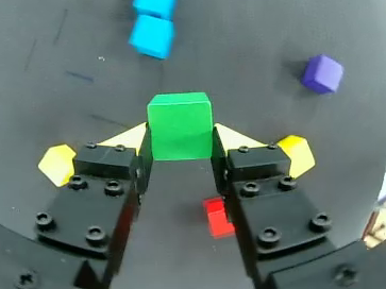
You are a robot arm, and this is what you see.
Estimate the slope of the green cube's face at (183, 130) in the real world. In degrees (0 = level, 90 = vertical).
16°.
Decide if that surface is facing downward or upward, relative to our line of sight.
Downward.
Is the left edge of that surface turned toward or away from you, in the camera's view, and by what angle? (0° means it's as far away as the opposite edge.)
Away from me by 3°.
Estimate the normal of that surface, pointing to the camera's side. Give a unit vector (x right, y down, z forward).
[0.00, 0.43, -0.90]
